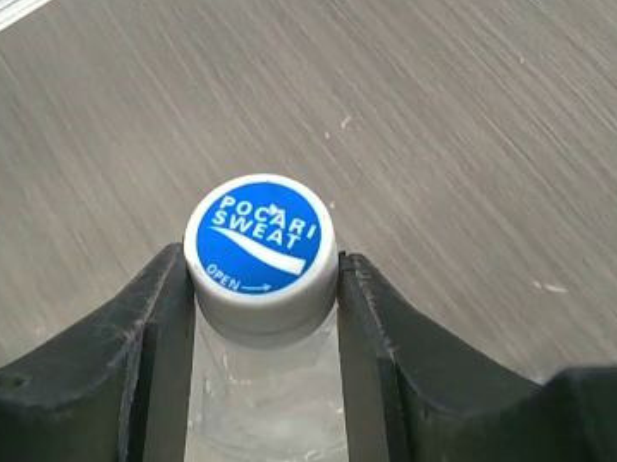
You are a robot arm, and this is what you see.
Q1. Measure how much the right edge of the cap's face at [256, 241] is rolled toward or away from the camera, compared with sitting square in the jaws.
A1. Toward the camera by 4 degrees.

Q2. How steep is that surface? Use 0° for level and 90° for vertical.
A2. 11 degrees.

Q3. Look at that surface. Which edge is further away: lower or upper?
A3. The upper edge.

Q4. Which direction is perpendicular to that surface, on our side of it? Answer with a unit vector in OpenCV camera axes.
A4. [-0.03, -0.44, -0.90]

